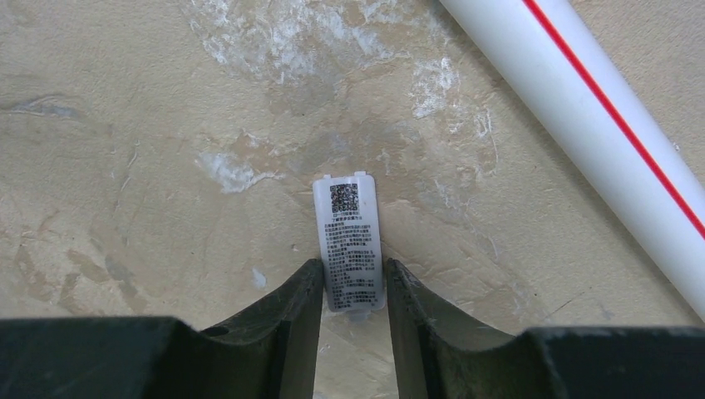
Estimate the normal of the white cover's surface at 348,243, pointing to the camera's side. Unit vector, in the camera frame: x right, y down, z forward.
[-0.06, 0.19, -0.98]
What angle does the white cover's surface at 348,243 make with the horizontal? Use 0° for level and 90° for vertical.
7°
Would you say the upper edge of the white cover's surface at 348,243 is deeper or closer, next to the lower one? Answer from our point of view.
Closer
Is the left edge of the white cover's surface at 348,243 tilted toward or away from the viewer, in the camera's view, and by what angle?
Away from the viewer by 4°
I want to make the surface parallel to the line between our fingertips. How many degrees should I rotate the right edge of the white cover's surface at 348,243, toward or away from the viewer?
Turn it away from the viewer by 3°
